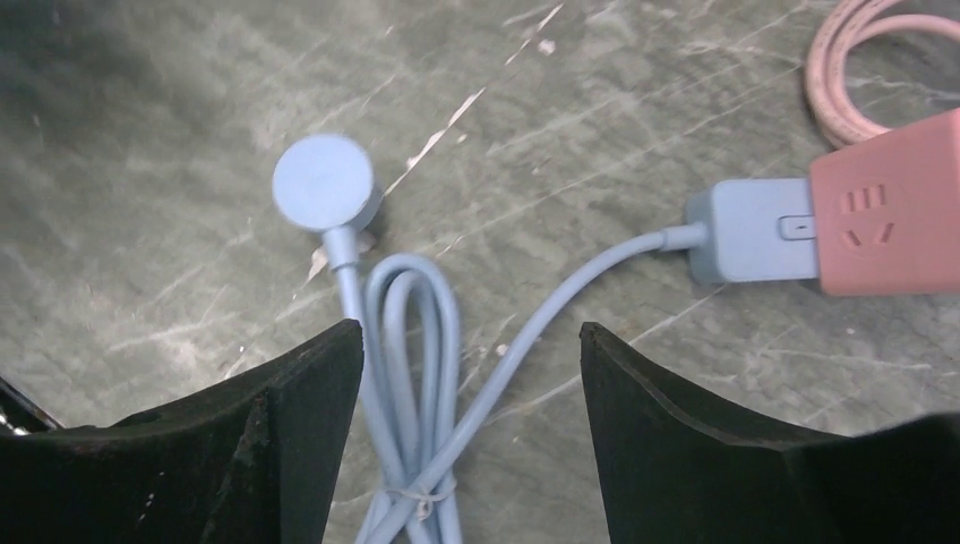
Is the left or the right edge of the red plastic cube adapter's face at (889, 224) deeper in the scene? the left edge
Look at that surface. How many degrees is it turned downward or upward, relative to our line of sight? 0°
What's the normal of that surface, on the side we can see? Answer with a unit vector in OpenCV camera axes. x=-0.99, y=0.04, z=-0.15
